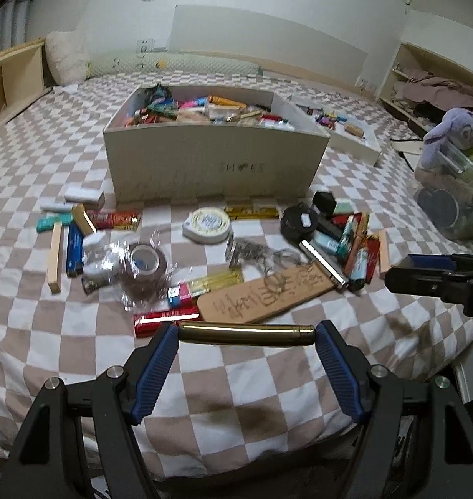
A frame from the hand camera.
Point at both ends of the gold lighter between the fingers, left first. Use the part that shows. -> column 177, row 331 and column 316, row 336
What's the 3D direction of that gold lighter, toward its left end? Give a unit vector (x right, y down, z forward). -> x=-1.00, y=-0.03, z=0.06
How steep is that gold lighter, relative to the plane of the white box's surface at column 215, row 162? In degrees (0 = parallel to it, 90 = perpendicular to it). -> 15°
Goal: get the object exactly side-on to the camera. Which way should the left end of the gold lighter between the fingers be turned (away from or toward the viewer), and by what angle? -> 0°
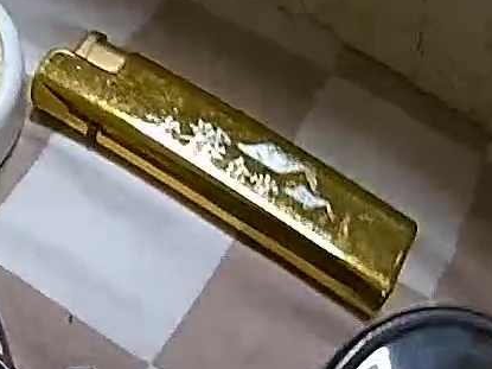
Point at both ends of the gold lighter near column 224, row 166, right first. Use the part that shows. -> column 396, row 283 and column 45, row 56
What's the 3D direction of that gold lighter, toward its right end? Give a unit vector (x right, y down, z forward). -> x=0.84, y=0.54, z=-0.03
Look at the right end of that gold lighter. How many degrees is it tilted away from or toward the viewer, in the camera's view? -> toward the viewer by 4°
